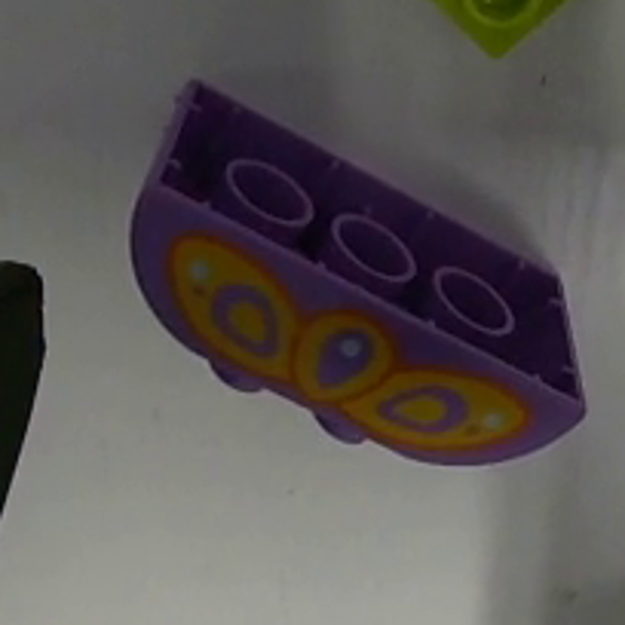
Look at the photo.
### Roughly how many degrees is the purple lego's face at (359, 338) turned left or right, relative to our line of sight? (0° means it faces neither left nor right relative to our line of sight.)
2 deg left

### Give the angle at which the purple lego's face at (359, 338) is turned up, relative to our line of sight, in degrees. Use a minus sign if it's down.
-33

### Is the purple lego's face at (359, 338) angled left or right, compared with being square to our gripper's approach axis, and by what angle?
0 deg

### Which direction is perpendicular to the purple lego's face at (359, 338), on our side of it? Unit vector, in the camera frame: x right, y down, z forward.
[-0.07, 0.53, -0.85]

